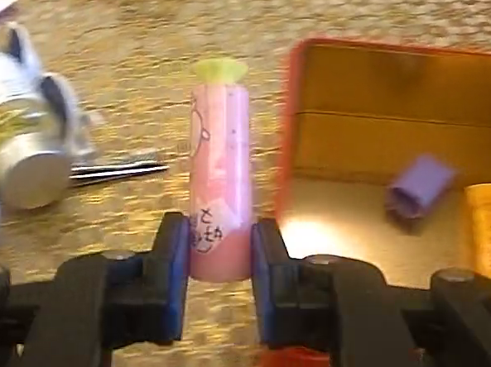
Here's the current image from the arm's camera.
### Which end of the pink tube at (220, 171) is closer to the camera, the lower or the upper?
Lower

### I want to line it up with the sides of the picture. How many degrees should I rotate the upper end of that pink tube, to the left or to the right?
Turn it 1 degree left

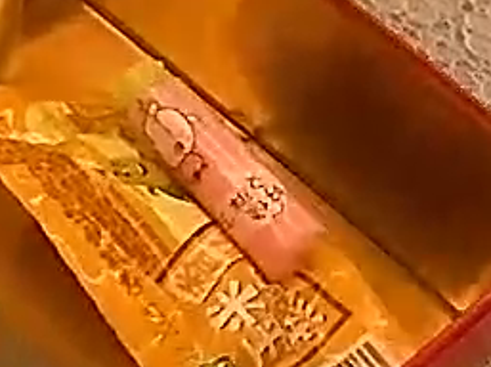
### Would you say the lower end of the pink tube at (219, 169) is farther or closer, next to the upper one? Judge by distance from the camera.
Closer

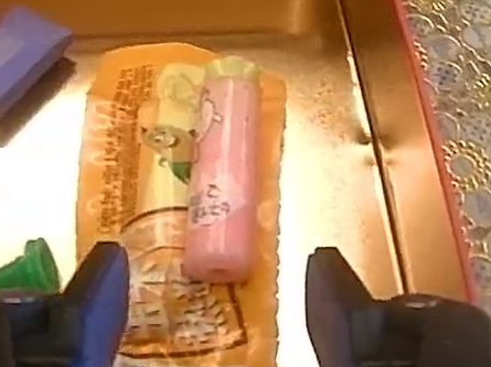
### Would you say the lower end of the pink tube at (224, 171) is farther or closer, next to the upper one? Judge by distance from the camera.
Closer

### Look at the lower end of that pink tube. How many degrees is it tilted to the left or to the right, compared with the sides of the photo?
5 degrees left

